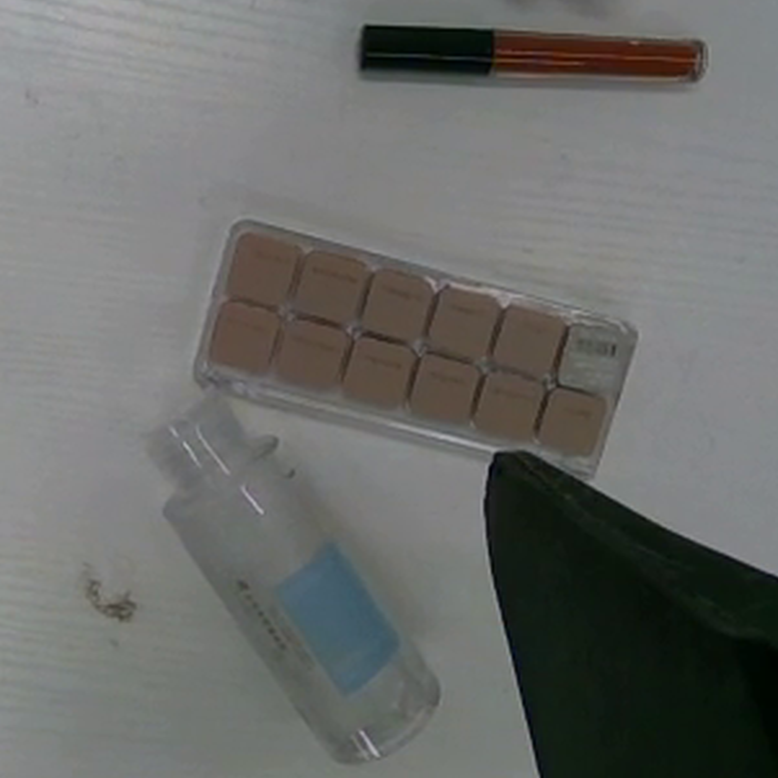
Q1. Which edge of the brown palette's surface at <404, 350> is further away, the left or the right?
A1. The right edge.

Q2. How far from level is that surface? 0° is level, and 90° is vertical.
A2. 2°.

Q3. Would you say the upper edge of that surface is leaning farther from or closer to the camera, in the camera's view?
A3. Closer to the camera.

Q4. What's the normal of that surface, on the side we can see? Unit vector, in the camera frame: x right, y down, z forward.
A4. x=0.21, y=0.18, z=-0.96

